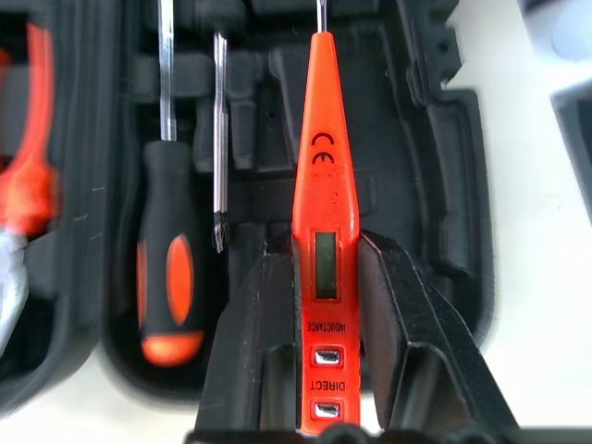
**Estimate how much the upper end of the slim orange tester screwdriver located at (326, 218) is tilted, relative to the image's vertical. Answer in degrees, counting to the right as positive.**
-1

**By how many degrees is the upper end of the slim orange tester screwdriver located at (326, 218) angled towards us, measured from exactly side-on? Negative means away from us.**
-5

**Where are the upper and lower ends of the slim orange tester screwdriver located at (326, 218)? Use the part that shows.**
(322, 0) and (329, 434)

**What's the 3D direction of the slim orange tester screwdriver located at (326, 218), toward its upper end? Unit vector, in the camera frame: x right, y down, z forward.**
x=-0.01, y=-1.00, z=0.06

